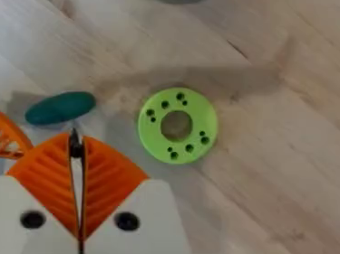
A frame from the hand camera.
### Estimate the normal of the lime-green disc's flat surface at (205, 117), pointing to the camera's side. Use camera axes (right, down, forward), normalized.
[0.08, 0.09, -0.99]

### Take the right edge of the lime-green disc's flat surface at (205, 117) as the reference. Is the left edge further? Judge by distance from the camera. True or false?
False.

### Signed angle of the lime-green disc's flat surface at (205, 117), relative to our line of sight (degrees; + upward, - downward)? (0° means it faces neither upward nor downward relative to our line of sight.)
-4

